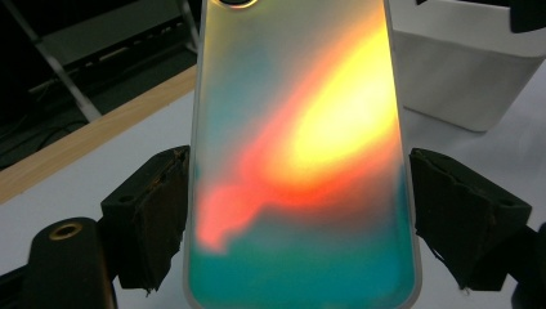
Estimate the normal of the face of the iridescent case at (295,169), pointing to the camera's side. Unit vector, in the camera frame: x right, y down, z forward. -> [0.03, -0.21, -0.98]
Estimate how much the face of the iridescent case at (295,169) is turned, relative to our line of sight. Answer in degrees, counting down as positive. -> -9
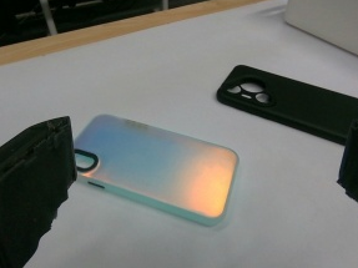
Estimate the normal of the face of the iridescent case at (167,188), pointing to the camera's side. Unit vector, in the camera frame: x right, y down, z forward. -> [0.02, -0.66, -0.75]
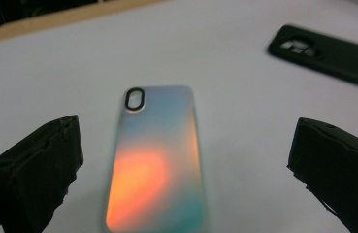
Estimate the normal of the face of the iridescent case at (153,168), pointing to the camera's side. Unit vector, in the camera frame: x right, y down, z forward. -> [0.04, -0.62, -0.79]
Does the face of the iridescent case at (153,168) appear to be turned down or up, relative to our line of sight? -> up
